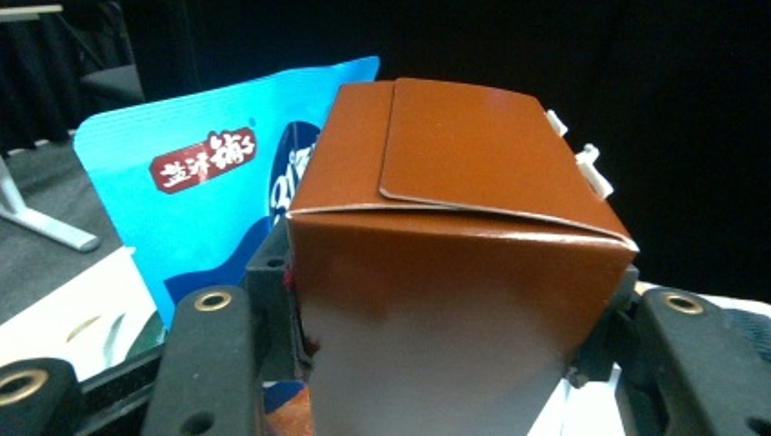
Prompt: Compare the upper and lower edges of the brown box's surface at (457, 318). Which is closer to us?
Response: the upper edge

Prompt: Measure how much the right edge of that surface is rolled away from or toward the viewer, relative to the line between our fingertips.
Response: 2 degrees toward the viewer

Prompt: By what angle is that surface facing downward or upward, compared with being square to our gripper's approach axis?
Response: 17 degrees downward

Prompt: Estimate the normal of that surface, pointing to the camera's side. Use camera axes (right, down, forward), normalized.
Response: x=-0.03, y=0.56, z=-0.83

